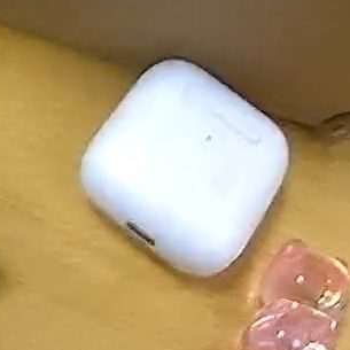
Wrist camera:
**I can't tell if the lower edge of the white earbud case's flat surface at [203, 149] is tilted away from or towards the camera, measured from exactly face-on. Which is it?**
Towards the camera.

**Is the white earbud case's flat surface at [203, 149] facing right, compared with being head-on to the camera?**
Yes.

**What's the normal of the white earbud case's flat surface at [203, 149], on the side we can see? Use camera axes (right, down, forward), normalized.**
[0.32, -0.37, -0.87]

